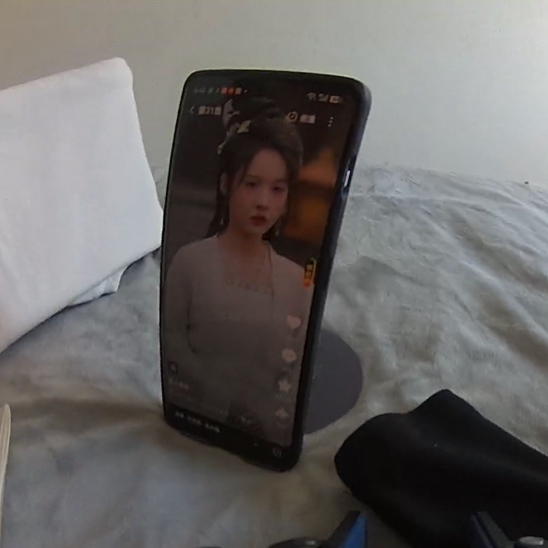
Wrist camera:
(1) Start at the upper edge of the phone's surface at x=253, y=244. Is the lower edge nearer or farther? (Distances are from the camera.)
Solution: farther
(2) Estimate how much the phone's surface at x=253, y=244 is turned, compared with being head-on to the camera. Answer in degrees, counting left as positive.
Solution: 29
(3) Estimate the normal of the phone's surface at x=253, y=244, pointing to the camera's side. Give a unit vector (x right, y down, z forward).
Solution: (-0.43, 0.23, -0.87)
